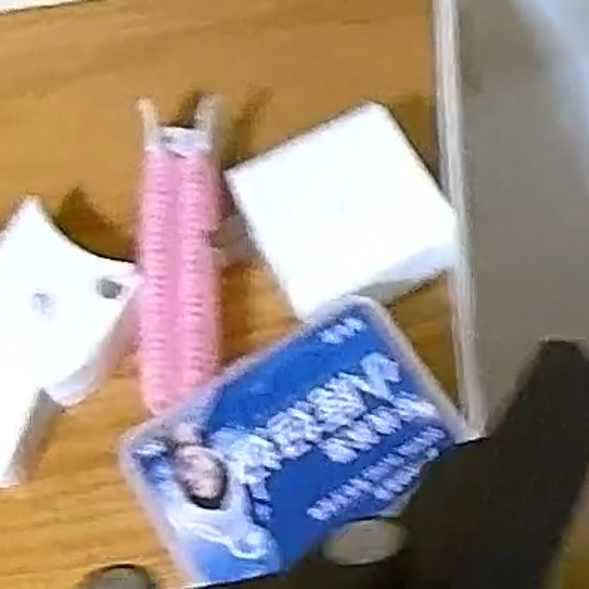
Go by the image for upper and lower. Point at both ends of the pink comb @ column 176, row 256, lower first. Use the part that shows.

column 181, row 417 and column 185, row 96

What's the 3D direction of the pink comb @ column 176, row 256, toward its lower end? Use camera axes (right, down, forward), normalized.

(0.04, 0.91, -0.41)

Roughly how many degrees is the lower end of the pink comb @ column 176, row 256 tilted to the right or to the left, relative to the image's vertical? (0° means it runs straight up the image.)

1 degree to the left

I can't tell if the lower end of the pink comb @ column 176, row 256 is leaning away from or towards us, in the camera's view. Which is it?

towards us

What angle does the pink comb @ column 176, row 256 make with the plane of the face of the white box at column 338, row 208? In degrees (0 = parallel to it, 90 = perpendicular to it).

1 degree

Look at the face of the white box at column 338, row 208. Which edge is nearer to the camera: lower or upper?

the lower edge

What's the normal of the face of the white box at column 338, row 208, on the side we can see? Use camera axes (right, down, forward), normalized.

(-0.14, -0.41, -0.90)

